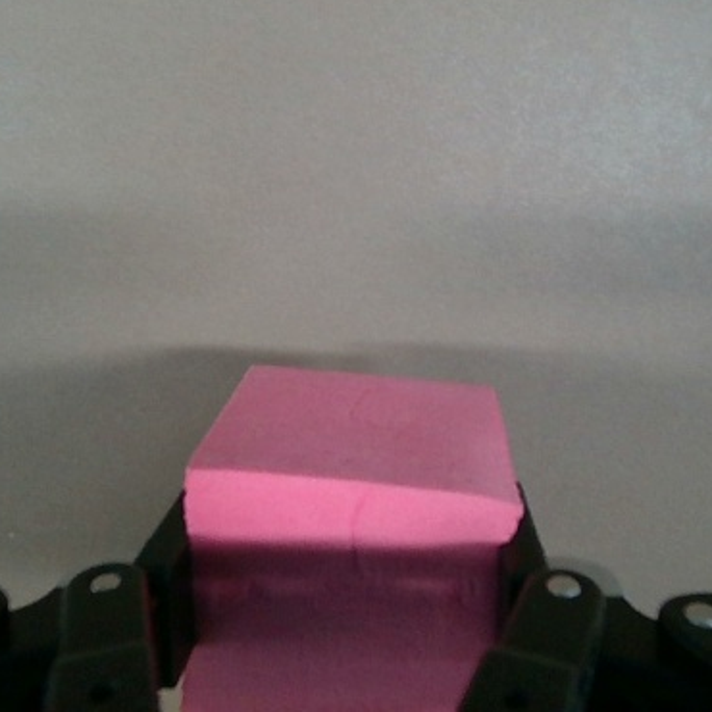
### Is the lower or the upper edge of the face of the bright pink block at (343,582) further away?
the lower edge

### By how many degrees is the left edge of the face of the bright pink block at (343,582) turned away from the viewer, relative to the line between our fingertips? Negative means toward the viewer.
1

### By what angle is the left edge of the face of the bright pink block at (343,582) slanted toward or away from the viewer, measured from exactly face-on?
away from the viewer by 6°

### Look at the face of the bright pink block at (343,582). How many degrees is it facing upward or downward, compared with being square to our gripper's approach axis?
downward by 1°

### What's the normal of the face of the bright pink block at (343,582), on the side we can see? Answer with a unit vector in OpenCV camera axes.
(-0.09, 0.24, -0.97)

